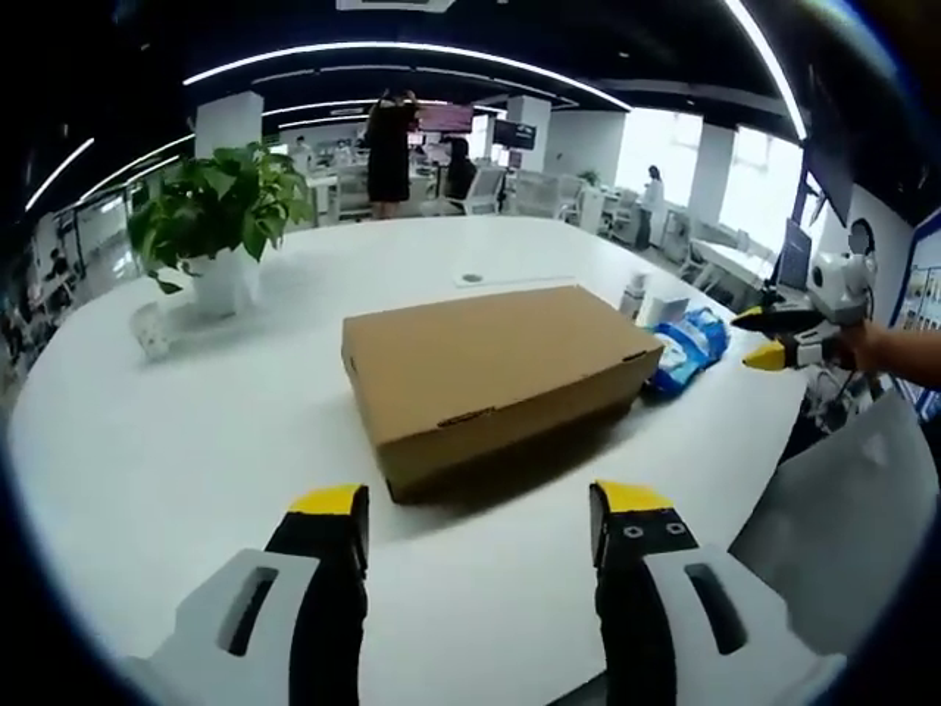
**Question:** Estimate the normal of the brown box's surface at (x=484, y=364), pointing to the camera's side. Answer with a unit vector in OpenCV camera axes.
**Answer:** [0.07, -0.80, -0.60]

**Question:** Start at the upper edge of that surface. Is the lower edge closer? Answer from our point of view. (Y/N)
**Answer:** Y

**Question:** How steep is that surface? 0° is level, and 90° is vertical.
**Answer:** 1°.

